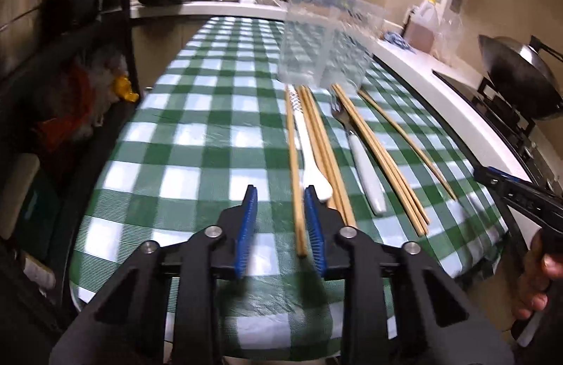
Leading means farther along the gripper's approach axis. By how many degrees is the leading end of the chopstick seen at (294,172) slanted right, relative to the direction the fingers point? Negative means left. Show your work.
Ends: upper (286,86); lower (301,257)
Axis, lower to upper (right, down, forward): x=-0.03, y=-0.80, z=0.60
Fingers: x=-0.01, y=-0.46, z=0.89
Result: -2
